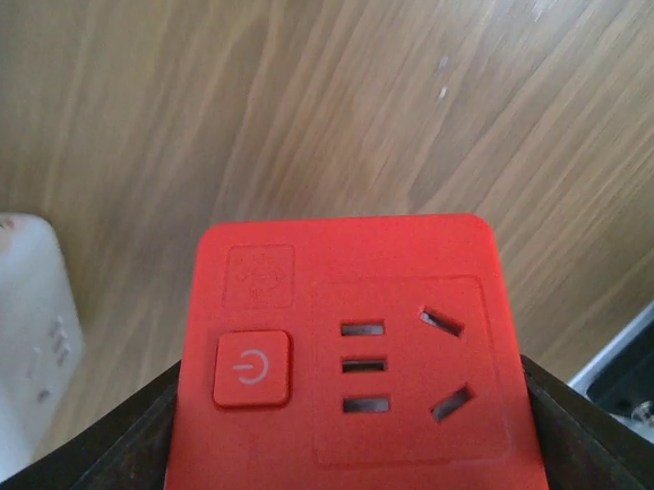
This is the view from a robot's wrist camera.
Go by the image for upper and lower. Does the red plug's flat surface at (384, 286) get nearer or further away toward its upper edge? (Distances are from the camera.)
further away
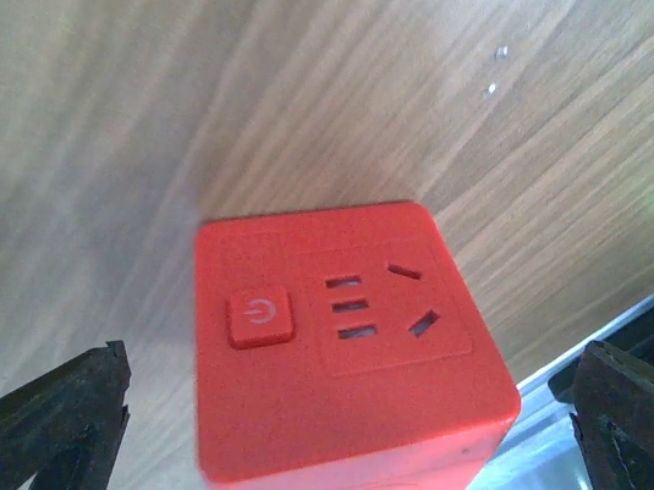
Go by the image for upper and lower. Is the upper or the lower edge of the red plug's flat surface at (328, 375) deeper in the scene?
upper
